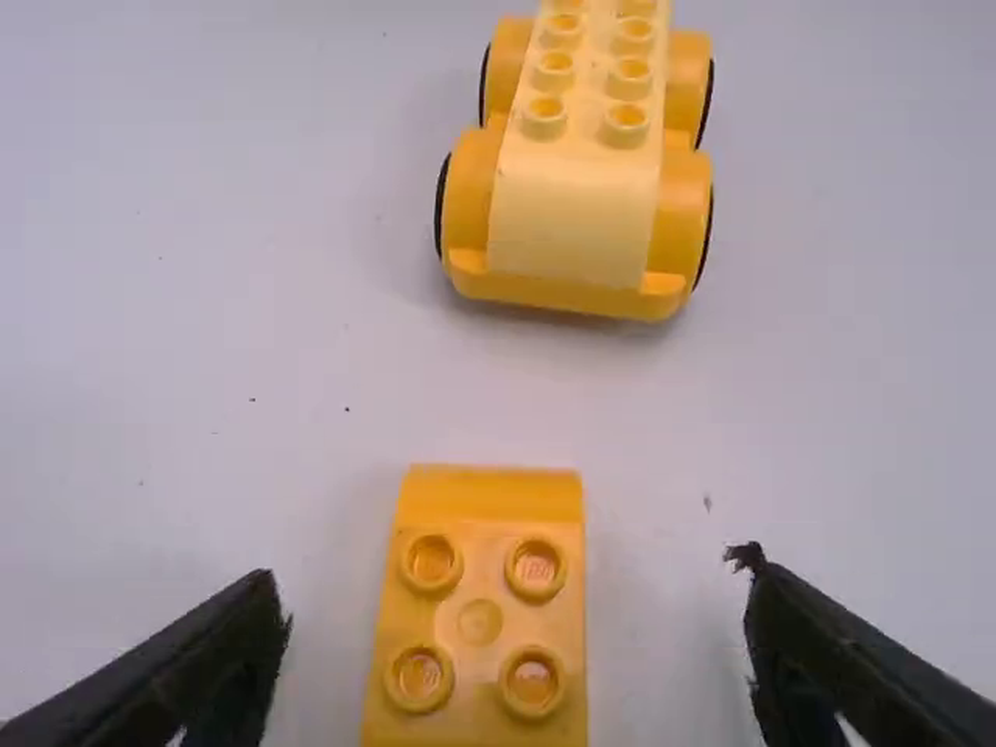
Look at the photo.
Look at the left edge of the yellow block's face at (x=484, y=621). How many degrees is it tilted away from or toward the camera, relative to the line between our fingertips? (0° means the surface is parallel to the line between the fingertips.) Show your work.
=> Normal (right, down, forward): x=-0.06, y=-0.53, z=-0.84
Line between the fingertips: x=1.00, y=-0.01, z=-0.03
Result: away by 2 deg
